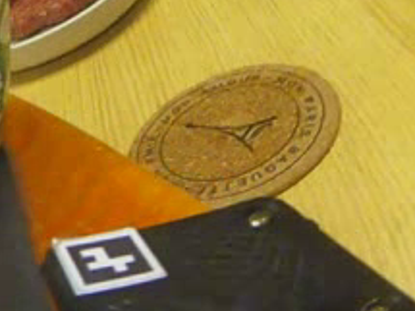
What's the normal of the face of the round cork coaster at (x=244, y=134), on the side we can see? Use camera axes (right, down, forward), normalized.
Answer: (-0.23, -0.67, -0.71)
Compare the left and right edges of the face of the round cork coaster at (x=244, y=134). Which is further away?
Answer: left
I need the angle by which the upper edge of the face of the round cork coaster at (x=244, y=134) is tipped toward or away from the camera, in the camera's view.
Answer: away by 44 deg
